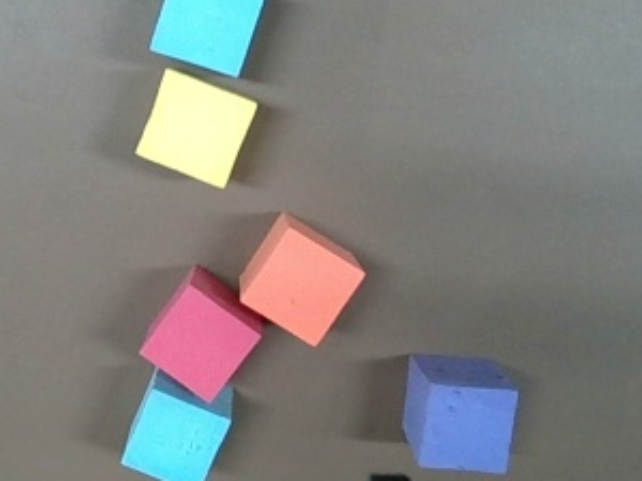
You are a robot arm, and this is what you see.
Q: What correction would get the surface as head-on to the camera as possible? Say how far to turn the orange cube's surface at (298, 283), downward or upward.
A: turn it 14° upward
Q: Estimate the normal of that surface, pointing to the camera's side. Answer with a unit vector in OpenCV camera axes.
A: [0.12, 0.20, -0.97]
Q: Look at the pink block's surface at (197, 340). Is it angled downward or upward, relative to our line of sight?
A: downward
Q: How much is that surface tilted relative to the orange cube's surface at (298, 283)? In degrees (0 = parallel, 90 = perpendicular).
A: 1°
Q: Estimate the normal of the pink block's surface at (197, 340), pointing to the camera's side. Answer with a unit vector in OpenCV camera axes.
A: [0.11, 0.19, -0.98]
